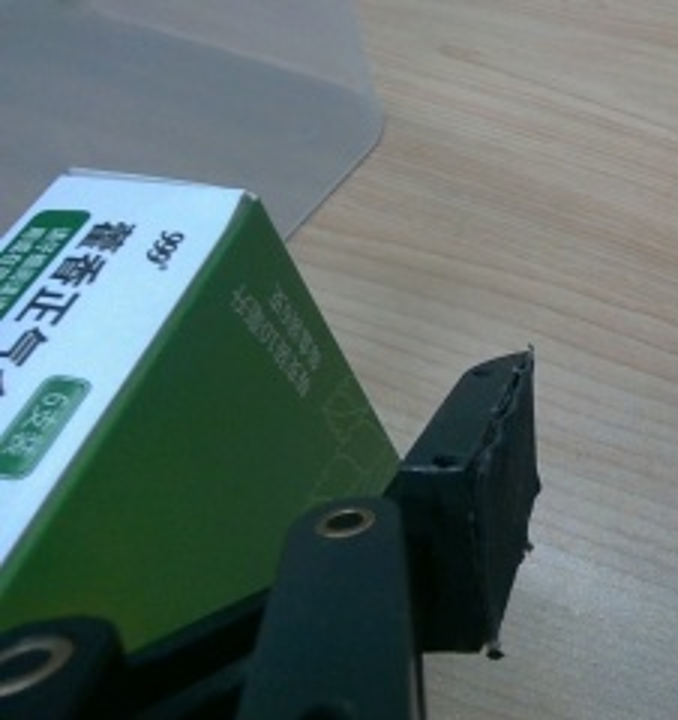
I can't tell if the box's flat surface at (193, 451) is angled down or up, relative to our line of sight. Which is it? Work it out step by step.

Normal (right, down, forward): [0.88, 0.13, -0.45]
Result: down

